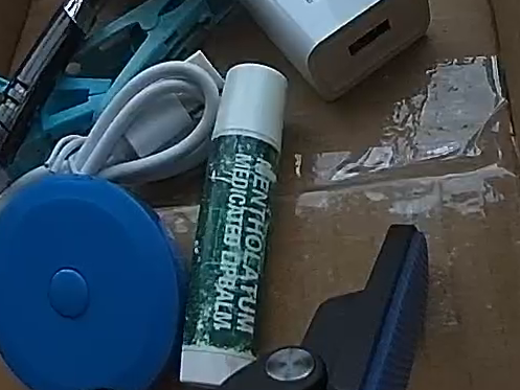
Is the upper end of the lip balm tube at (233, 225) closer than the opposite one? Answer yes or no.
No
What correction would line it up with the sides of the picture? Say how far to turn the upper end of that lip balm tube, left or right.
Turn it 8 degrees left
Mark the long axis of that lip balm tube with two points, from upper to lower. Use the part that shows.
(262, 65) and (216, 386)
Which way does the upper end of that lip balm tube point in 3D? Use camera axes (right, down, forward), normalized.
(0.15, -0.92, 0.36)
